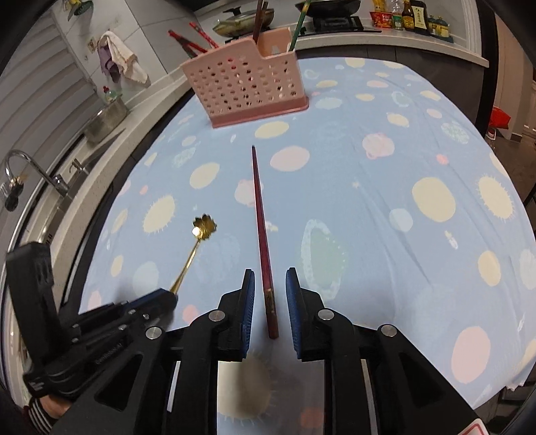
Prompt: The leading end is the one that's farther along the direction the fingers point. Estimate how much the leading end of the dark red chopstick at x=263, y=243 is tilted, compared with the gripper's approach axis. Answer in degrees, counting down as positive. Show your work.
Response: Ends: upper x=253, y=146; lower x=274, y=339
Axis, lower to upper (right, down, forward): [-0.11, -0.79, 0.60]
Fingers: [0.00, -0.22, 0.98]
Result: -40

